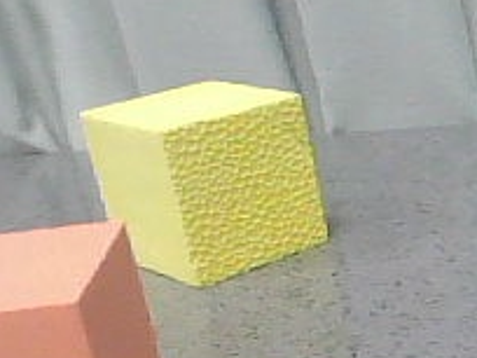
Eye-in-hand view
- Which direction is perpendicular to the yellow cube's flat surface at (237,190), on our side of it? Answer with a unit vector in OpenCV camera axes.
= x=0.52, y=0.13, z=-0.84
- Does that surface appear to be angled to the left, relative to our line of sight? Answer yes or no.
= no
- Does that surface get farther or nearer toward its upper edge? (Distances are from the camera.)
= nearer
